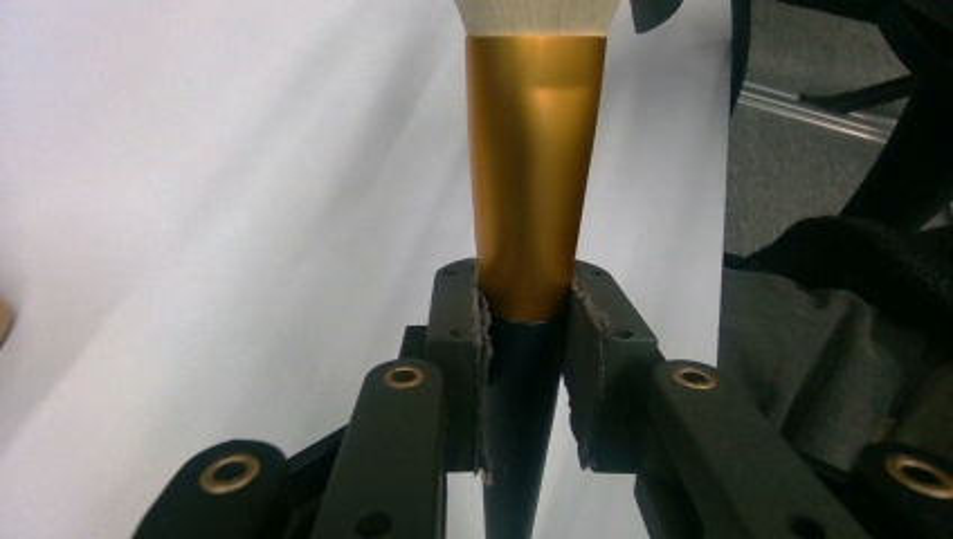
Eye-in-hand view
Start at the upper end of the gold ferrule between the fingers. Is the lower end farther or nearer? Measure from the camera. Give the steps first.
Ends: lower (523,320); upper (533,36)
Axis, upper to lower (right, down, forward): (0.01, 0.89, 0.45)
Result: Farther

